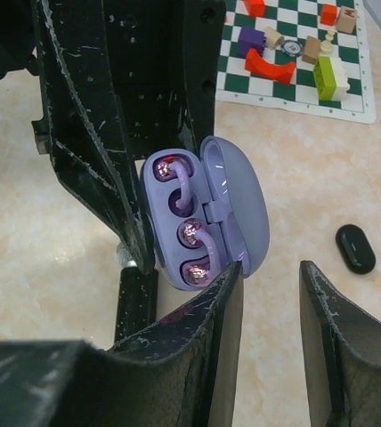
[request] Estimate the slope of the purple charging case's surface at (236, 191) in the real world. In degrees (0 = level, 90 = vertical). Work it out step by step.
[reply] Normal (right, down, forward): (-0.21, -0.13, -0.97)
Up: (-0.01, -0.45, -0.89)
Result: 22°.
